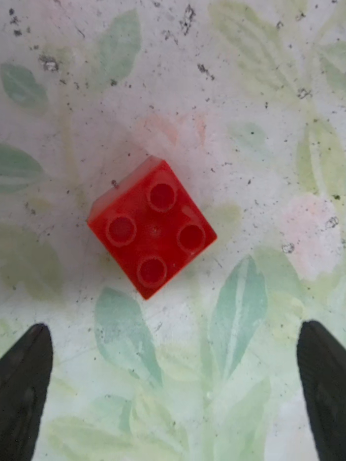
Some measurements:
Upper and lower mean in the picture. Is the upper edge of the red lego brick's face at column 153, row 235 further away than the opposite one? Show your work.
Normal (right, down, forward): (0.10, 0.20, -0.97)
Result: no

